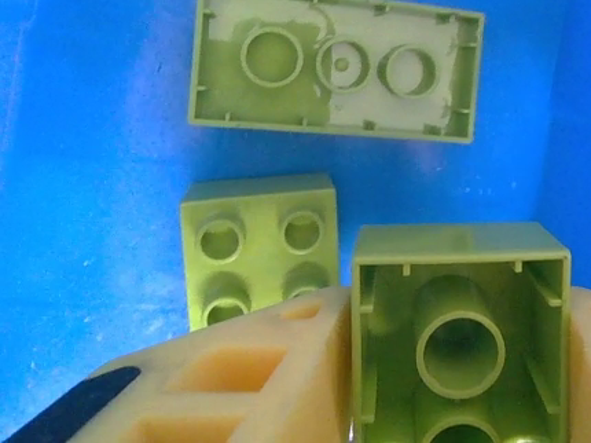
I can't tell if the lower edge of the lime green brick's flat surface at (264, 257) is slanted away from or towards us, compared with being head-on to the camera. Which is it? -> away from us
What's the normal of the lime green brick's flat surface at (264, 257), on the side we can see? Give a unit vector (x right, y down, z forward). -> (0.03, 0.24, -0.97)
